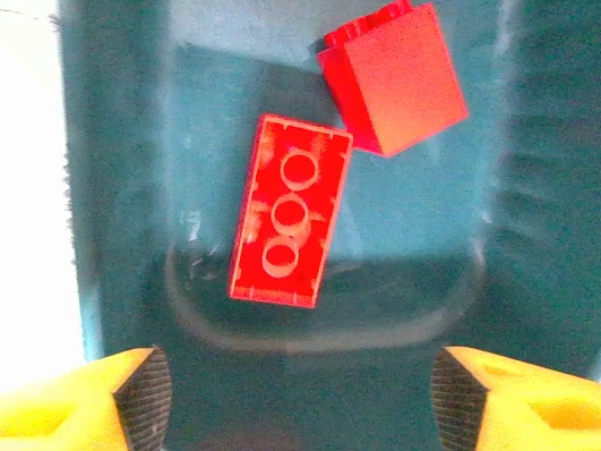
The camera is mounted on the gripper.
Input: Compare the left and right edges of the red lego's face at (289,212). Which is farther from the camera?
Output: right
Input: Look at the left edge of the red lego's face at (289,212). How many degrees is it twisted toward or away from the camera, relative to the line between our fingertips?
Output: toward by 9°
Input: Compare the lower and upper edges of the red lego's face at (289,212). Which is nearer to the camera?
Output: upper
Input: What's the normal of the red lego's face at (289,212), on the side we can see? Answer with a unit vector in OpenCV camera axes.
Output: [0.18, 0.27, -0.95]
